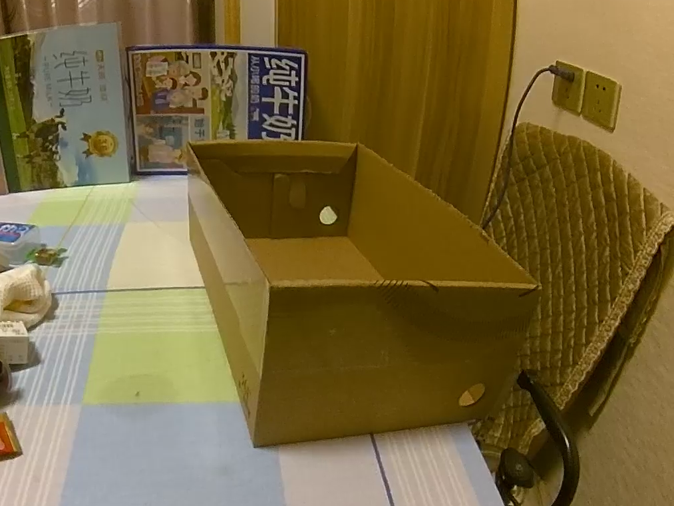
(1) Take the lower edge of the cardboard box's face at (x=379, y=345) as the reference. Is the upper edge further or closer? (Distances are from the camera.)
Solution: Closer
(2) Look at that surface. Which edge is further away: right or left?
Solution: The right edge
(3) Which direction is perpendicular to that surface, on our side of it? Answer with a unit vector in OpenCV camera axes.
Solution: [0.36, 0.44, -0.82]
